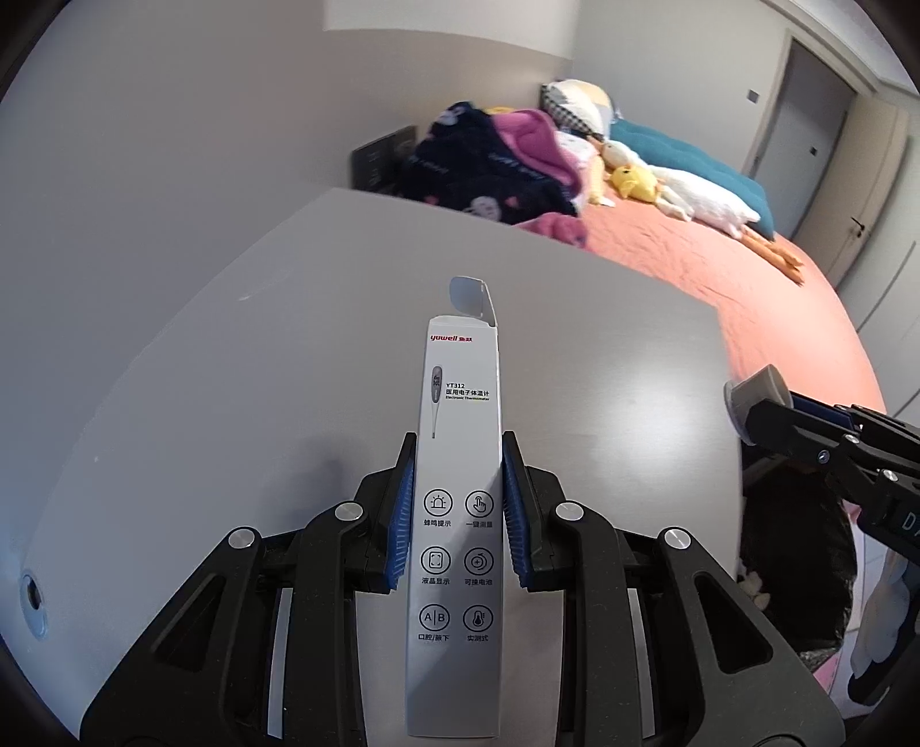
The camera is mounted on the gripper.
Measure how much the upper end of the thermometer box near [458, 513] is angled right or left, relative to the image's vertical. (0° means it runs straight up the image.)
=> 0 degrees
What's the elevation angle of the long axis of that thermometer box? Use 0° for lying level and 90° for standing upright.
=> 4 degrees
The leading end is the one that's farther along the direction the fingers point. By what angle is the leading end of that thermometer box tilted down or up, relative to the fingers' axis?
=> 42 degrees up
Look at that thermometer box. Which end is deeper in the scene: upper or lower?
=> upper
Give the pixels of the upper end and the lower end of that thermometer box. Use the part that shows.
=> [460, 278] and [457, 738]
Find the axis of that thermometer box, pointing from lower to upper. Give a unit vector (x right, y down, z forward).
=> [0.01, -0.85, 0.53]
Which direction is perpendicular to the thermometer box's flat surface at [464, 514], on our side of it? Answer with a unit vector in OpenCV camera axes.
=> [0.06, -0.53, -0.85]
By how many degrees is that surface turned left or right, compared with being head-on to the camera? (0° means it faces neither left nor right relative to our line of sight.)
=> 4 degrees right
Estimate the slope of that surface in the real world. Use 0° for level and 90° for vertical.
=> 5 degrees
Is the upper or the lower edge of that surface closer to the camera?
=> lower
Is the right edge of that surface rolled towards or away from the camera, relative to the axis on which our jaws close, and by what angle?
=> 3 degrees away
